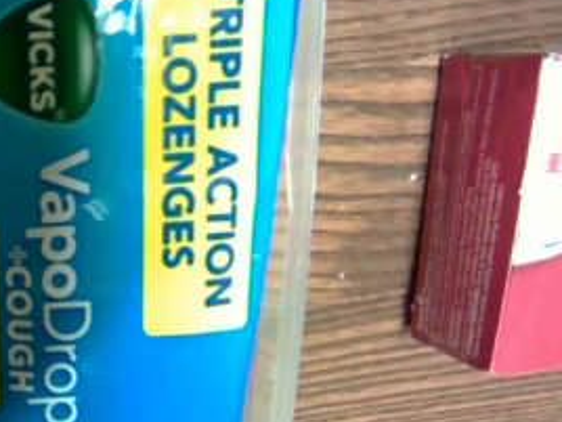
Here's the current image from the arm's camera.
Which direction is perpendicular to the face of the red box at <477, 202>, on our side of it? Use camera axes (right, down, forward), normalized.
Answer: (-0.81, 0.09, -0.58)
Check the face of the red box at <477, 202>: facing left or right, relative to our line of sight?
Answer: left
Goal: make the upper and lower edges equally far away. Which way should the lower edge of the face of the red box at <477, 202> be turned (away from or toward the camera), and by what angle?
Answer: turn it toward the camera by 7°
